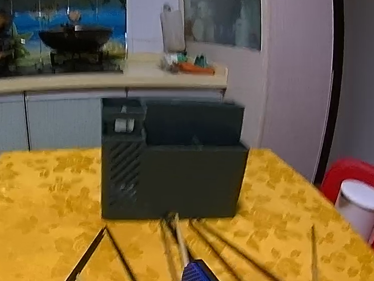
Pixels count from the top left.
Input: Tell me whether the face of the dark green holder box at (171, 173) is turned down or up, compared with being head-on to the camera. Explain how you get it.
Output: Normal (right, down, forward): [0.25, 0.36, -0.90]
Result: Down.
